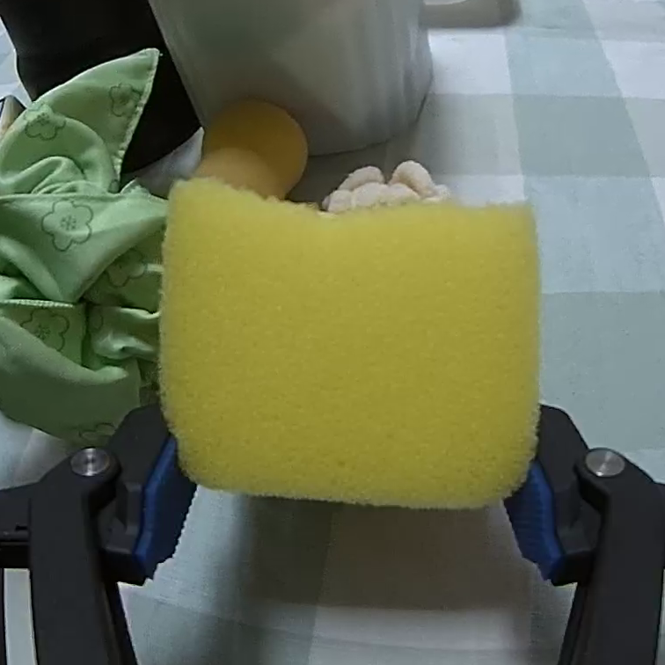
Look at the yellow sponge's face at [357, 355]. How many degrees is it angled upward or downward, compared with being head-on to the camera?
4° downward.
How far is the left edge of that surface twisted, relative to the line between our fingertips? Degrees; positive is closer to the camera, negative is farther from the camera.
-5
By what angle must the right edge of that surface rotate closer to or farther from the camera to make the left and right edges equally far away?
Turn it 4° farther from the camera.
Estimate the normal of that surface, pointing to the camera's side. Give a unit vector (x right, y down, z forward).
x=-0.11, y=0.03, z=-0.99
